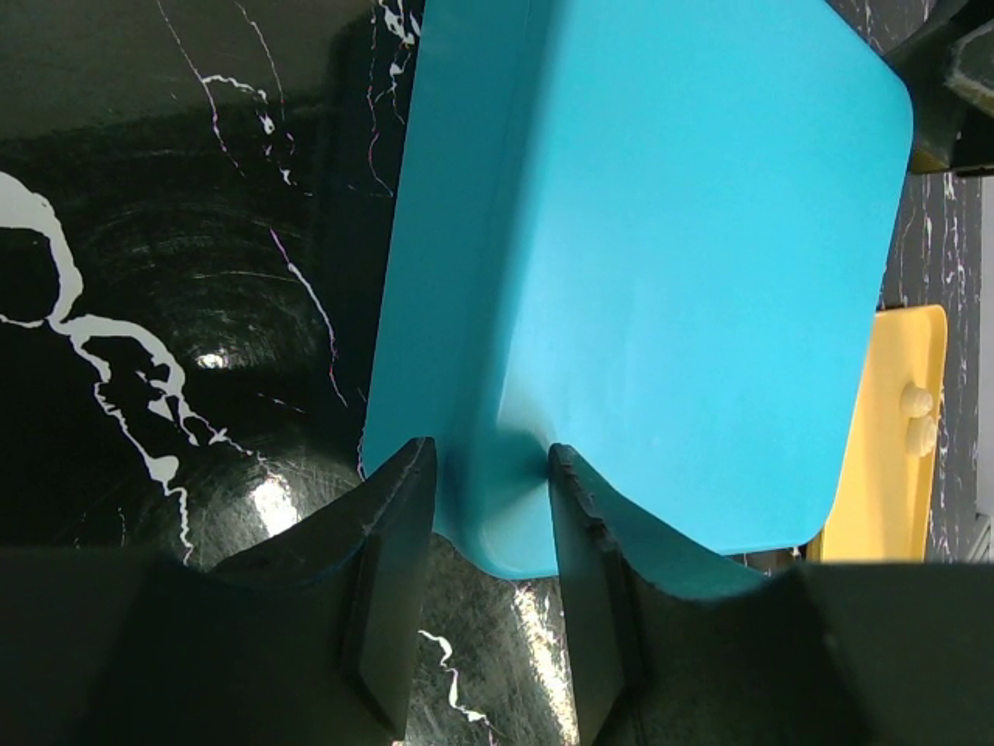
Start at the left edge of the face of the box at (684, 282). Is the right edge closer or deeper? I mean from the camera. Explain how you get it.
Normal (right, down, forward): [0.58, 0.15, -0.80]
Result: deeper
